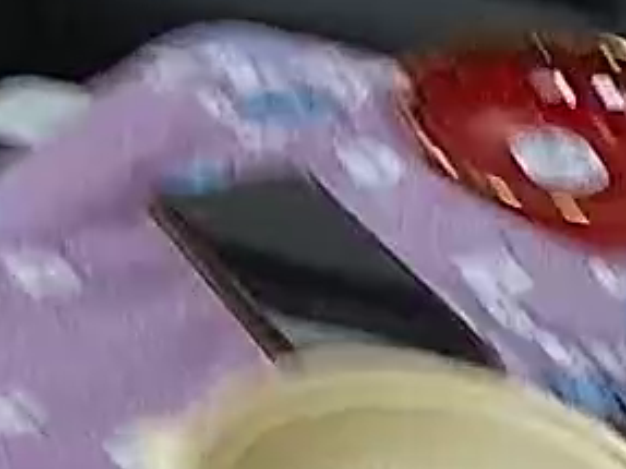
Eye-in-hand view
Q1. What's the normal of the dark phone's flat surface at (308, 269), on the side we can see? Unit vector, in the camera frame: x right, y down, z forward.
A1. (0.13, -0.86, -0.50)

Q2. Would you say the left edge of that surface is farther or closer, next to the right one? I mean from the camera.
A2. closer

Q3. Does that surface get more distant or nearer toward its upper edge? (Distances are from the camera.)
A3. more distant

